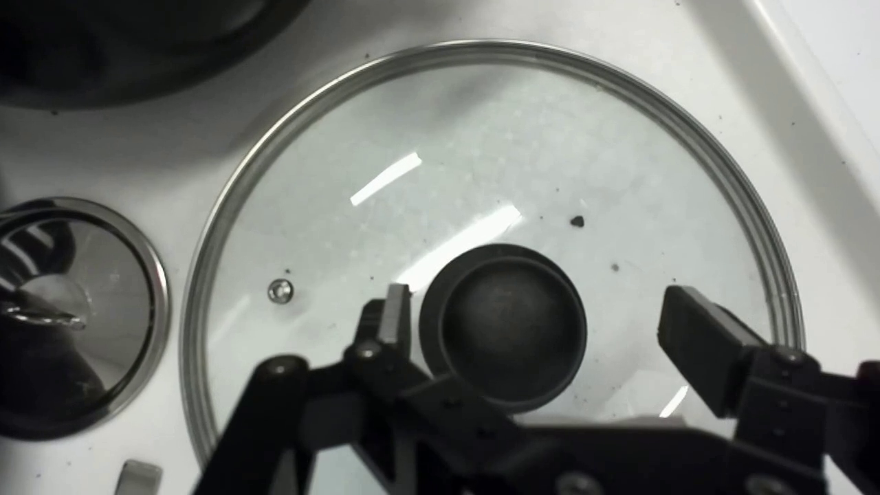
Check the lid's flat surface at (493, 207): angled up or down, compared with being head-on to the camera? up
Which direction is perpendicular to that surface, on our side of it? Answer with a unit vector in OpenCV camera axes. (-0.01, -0.14, -0.99)
